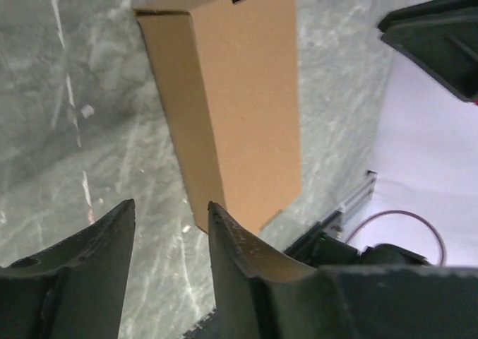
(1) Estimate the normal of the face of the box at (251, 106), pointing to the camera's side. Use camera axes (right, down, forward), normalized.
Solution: [0.75, 0.31, -0.58]
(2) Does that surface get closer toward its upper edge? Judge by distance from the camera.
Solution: yes
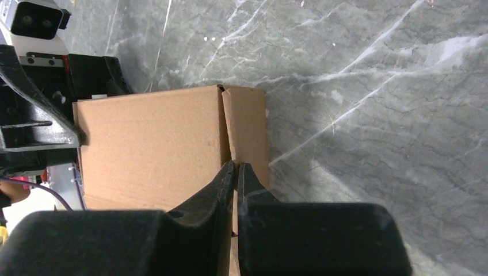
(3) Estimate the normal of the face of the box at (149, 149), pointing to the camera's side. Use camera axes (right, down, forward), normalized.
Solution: [-0.54, 0.11, -0.83]
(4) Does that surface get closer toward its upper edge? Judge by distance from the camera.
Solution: yes
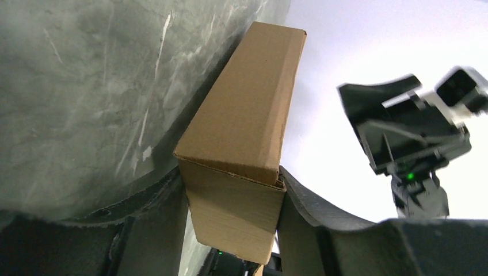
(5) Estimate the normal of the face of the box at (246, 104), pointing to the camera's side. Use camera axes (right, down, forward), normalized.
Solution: [0.04, -0.69, -0.72]
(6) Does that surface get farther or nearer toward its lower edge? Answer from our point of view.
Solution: nearer
